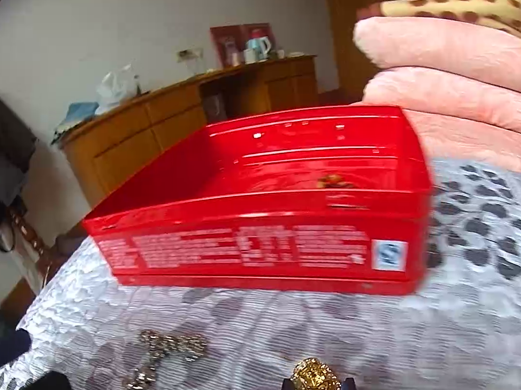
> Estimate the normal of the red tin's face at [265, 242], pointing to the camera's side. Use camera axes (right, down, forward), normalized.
[-0.31, 0.47, -0.83]
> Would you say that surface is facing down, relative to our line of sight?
Yes
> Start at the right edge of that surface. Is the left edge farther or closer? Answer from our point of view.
Farther
